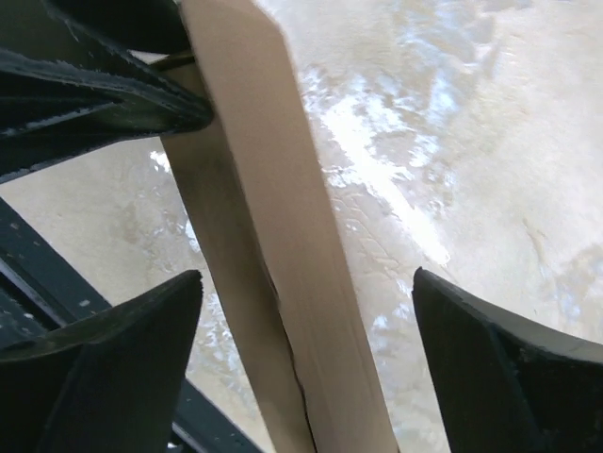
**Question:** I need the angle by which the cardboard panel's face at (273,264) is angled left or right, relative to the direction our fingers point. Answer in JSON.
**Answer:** {"direction": "none", "degrees": 0}

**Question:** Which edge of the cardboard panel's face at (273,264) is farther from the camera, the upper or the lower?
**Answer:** Lower

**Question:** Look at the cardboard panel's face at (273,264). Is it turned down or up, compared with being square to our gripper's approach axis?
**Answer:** Up

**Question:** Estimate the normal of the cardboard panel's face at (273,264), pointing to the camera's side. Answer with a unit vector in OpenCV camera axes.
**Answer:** x=-0.03, y=0.18, z=-0.98

